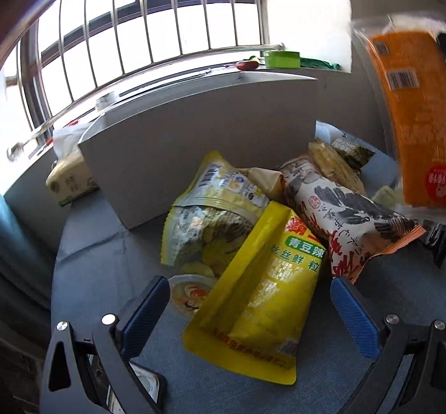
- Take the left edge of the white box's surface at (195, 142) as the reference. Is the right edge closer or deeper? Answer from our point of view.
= deeper
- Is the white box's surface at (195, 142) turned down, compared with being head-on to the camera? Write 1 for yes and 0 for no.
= 1
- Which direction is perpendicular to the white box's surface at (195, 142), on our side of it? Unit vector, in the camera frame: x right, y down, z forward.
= x=0.41, y=0.57, z=-0.71
